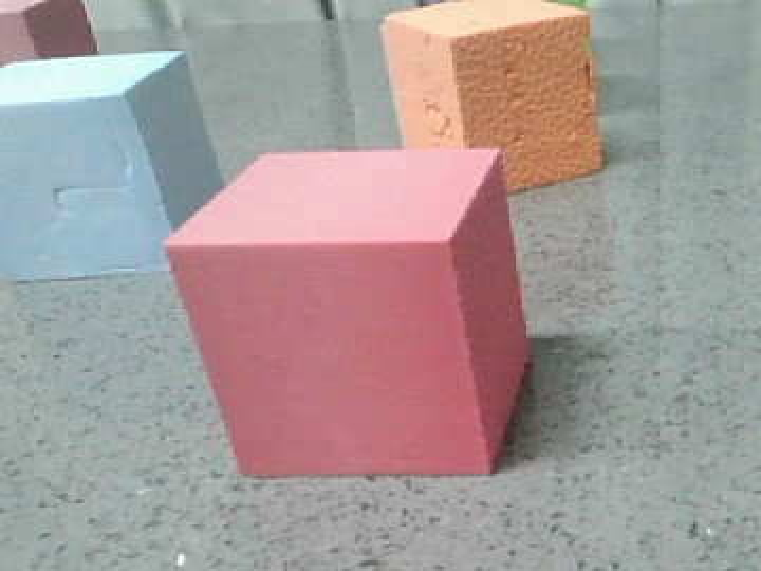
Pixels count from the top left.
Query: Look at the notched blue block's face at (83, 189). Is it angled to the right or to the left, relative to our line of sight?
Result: left
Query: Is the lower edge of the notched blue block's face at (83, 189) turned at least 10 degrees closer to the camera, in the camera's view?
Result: no
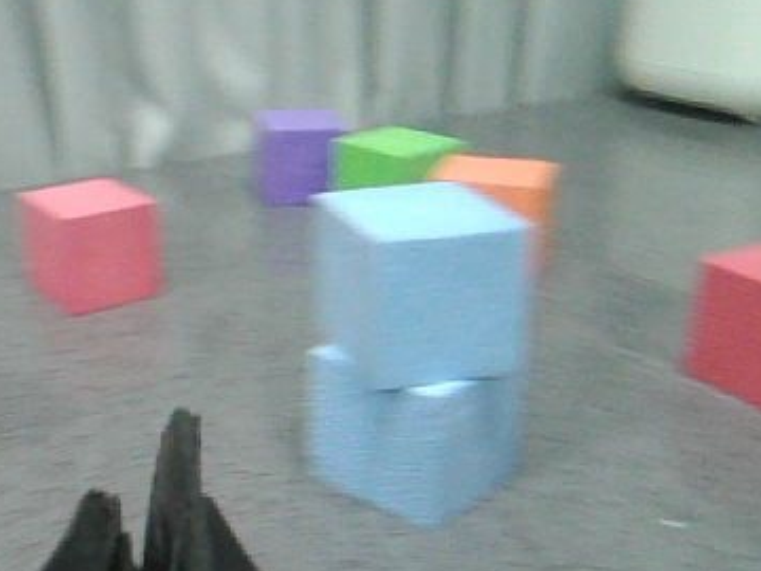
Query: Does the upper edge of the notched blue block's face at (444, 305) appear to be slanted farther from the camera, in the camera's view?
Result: no
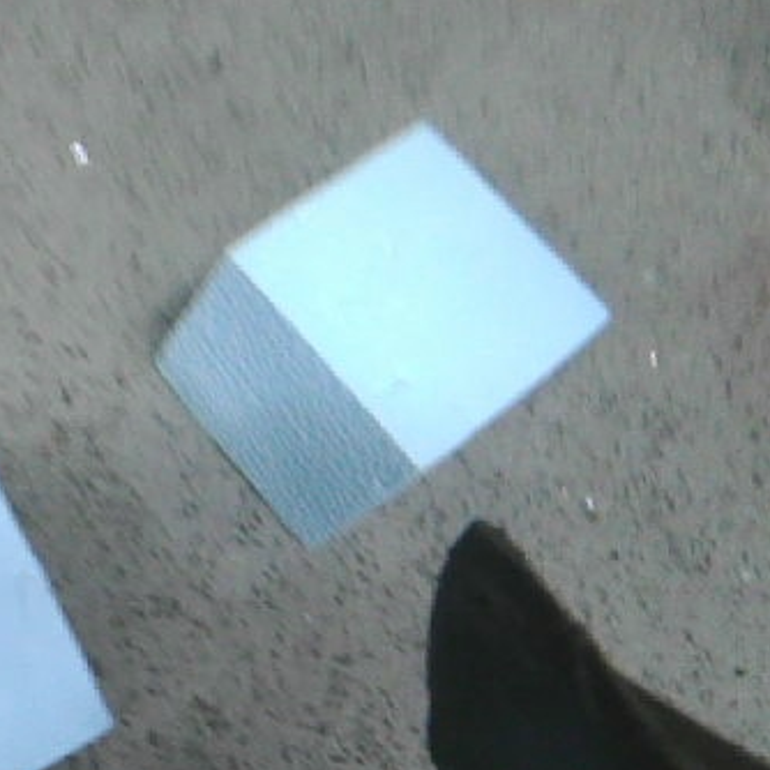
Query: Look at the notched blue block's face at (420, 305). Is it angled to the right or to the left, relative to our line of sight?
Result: right
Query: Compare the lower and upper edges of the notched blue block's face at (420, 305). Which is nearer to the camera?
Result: lower
